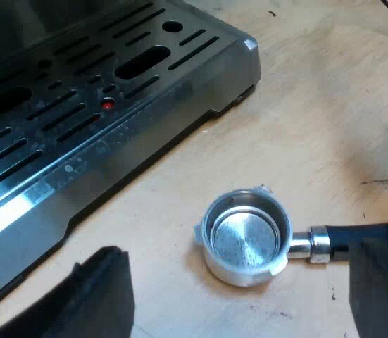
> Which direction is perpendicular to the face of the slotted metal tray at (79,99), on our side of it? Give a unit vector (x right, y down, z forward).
(0.05, -0.64, -0.77)
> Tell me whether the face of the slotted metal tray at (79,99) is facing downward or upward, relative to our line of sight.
up
